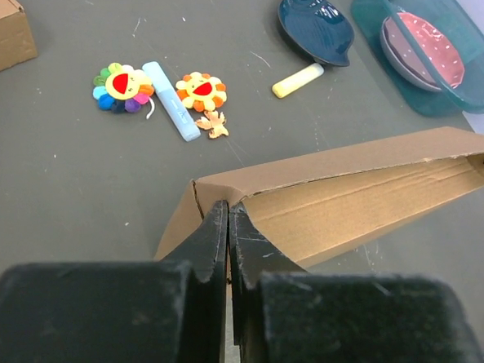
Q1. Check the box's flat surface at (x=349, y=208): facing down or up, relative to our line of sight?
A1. Up.

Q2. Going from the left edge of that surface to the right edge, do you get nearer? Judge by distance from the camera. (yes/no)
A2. No.

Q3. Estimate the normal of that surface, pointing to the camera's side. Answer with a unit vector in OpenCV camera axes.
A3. x=0.37, y=-0.39, z=-0.84

